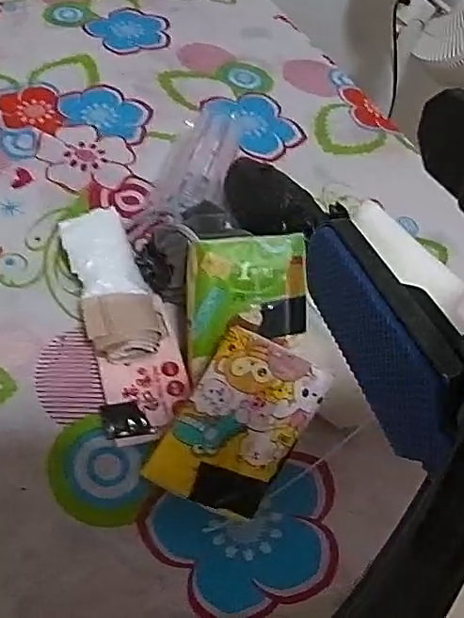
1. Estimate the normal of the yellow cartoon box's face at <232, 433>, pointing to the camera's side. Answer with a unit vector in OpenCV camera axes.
(0.03, -0.19, -0.98)
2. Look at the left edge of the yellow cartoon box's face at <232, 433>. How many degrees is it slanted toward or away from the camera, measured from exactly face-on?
toward the camera by 2 deg
